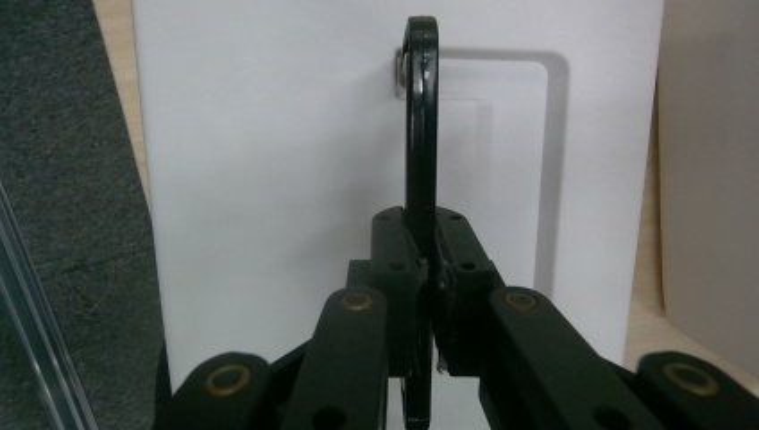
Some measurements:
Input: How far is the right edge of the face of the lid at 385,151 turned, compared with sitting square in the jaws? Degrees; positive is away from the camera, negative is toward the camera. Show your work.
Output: Normal (right, down, forward): [0.06, 0.20, -0.98]
Line between the fingertips: [1.00, 0.01, 0.00]
Result: 3
